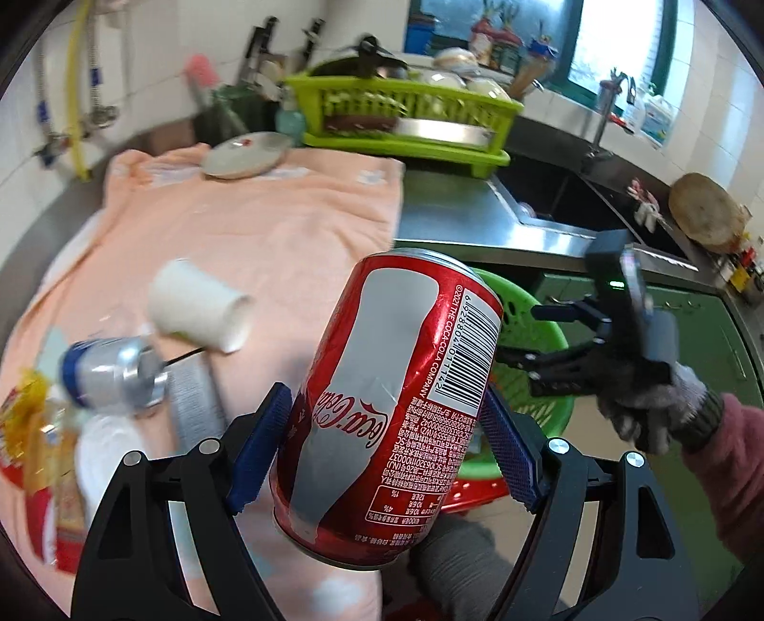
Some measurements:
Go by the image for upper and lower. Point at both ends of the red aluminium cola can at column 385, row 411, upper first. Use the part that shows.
column 443, row 254 and column 321, row 562
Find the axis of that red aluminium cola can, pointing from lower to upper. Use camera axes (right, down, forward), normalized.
x=0.36, y=-0.88, z=0.32
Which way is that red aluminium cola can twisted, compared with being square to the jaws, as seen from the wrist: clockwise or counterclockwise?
clockwise
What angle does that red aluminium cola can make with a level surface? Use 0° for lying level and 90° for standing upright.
20 deg
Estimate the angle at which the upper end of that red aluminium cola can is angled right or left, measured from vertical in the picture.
22 deg right
